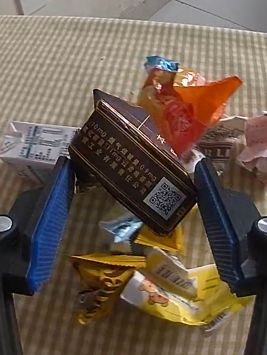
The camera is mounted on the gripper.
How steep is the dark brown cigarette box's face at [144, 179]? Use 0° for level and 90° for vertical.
40°
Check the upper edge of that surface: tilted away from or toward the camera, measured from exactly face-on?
Toward the camera
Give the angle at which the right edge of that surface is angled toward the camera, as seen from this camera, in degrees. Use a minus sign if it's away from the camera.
1
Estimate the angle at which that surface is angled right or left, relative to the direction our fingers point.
3° left
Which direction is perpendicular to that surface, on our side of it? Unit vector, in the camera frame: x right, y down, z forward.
(-0.05, 0.27, -0.96)
